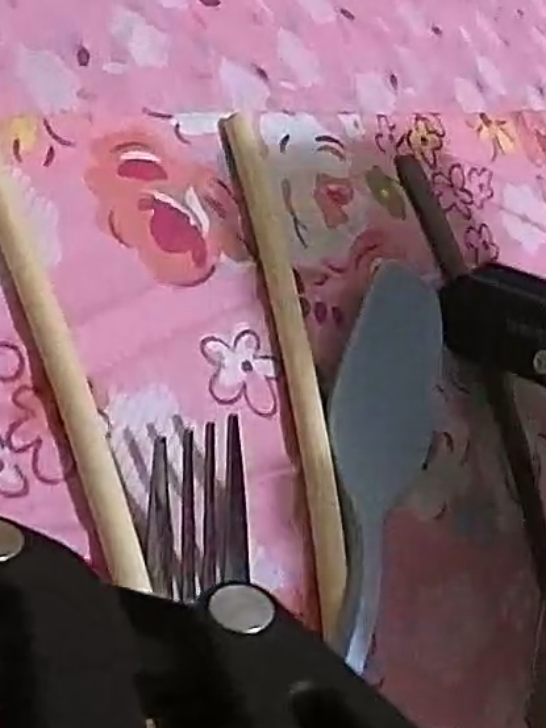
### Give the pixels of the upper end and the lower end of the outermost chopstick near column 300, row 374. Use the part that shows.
column 231, row 114 and column 337, row 639

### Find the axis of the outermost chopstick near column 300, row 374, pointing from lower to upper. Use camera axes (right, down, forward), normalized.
x=-0.23, y=-0.95, z=0.21

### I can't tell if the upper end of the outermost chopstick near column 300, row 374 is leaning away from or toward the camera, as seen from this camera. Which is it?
Away

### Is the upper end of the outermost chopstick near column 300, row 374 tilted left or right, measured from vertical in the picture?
Left

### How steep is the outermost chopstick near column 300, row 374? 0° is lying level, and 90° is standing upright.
1 degree

